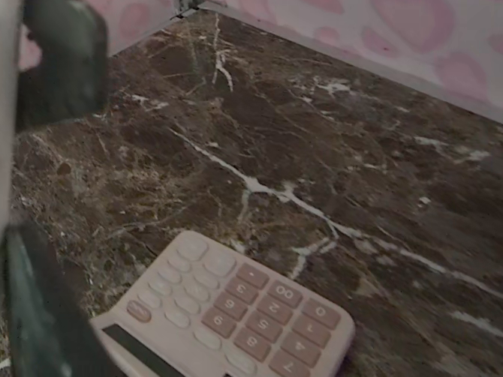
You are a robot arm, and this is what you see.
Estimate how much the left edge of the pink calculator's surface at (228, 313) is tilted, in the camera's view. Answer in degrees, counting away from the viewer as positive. -1
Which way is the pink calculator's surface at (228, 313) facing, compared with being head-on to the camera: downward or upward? Up.
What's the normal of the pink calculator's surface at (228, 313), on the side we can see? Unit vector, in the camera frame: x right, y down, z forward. (0.01, -0.79, -0.61)
